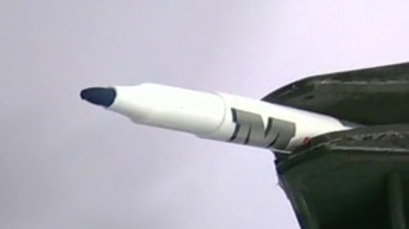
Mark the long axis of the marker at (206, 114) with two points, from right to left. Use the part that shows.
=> (349, 140) and (81, 91)
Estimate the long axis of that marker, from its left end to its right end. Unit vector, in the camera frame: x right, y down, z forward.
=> x=0.68, y=0.17, z=0.72
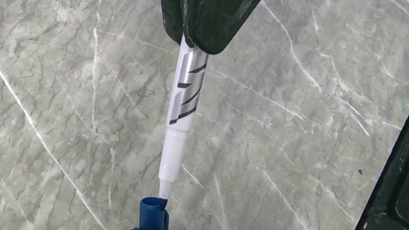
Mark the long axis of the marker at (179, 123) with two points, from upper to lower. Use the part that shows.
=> (197, 40) and (163, 198)
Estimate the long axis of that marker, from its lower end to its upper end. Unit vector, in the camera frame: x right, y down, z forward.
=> x=0.23, y=-0.94, z=-0.24
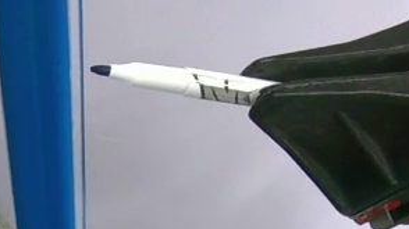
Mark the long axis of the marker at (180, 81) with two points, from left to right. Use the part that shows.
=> (91, 68) and (272, 95)
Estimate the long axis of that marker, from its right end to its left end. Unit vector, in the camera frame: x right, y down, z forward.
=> x=-0.90, y=-0.14, z=-0.42
